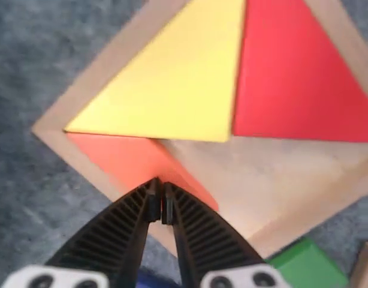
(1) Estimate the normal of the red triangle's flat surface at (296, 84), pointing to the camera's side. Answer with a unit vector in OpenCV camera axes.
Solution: [0.03, 0.33, -0.94]
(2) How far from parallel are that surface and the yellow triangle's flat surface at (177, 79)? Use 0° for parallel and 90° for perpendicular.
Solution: 2°
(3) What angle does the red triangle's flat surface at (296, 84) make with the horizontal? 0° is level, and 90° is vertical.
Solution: 3°
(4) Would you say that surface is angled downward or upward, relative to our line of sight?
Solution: down
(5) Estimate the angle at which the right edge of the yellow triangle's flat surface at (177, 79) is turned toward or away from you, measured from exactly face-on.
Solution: 1° toward
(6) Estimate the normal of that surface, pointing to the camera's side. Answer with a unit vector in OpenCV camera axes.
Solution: [0.00, 0.33, -0.94]
